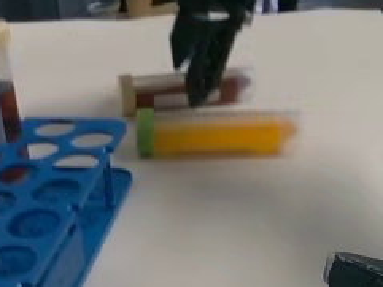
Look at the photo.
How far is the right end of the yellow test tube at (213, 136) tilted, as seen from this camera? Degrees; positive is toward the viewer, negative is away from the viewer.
-4
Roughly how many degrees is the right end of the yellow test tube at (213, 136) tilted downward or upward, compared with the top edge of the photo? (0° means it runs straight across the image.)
1° up
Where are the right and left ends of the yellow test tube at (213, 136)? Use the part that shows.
(294, 135) and (135, 137)
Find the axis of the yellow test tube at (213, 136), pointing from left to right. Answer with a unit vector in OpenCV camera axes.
(1.00, 0.00, 0.03)
